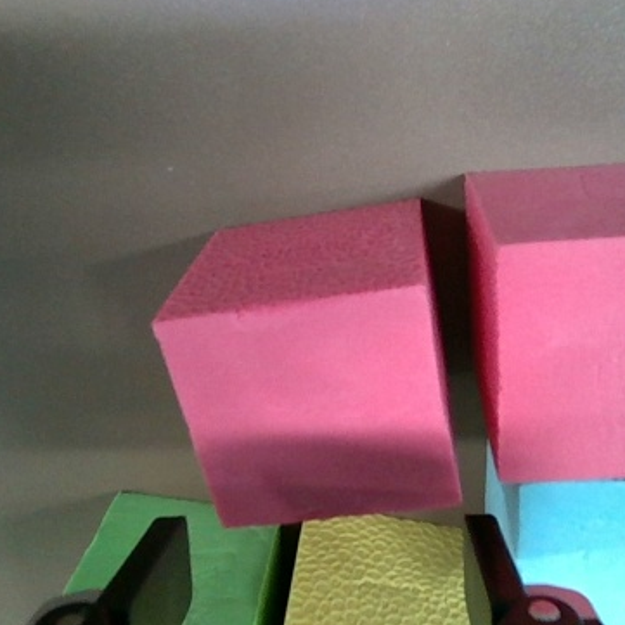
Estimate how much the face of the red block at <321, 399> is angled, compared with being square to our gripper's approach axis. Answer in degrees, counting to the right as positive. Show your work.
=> Normal (right, down, forward): (-0.13, 0.41, -0.90)
Fingers: (0.08, -0.14, 0.99)
Result: -4
